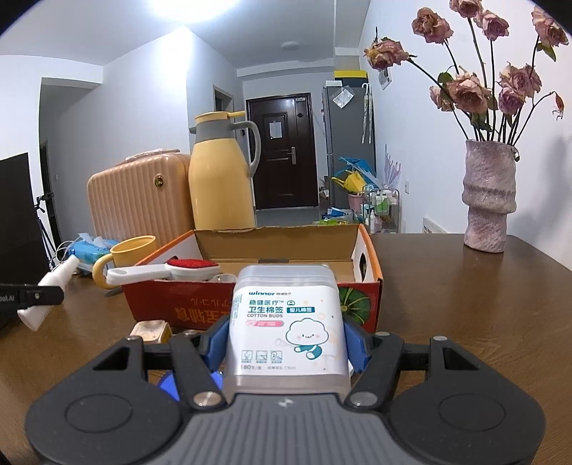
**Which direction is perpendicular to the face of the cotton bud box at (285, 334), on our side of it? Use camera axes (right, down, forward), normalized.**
(0.01, -0.82, -0.58)

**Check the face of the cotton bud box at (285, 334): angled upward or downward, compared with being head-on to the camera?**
Up.

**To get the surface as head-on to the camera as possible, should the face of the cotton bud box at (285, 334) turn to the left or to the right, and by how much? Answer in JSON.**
{"turn": "left", "degrees": 1}

